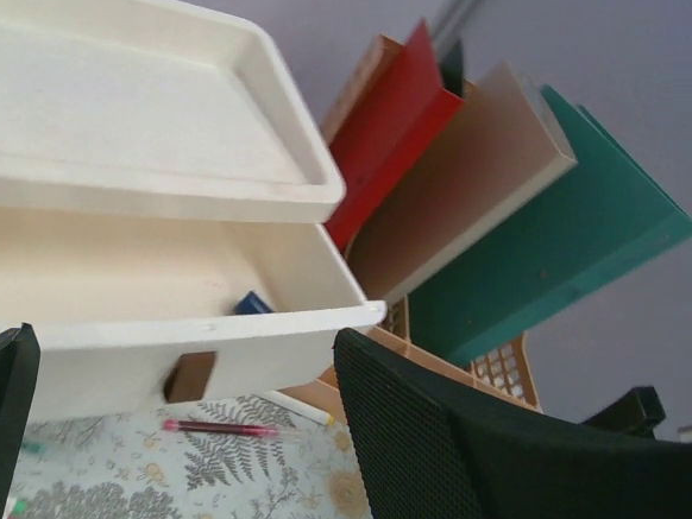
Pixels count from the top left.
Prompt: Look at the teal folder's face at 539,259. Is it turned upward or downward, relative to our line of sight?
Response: upward

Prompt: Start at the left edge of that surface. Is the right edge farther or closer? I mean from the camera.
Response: closer

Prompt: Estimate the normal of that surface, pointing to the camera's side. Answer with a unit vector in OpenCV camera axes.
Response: [-0.75, -0.39, -0.53]

